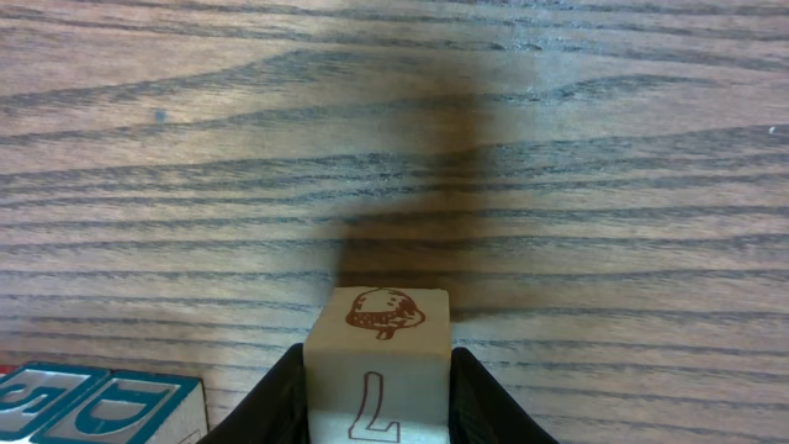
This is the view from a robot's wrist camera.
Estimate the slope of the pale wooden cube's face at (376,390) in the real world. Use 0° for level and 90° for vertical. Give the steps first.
Normal (right, down, forward): x=-0.06, y=0.11, z=-0.99
Up: x=-0.11, y=0.26, z=-0.96
Result: 9 deg
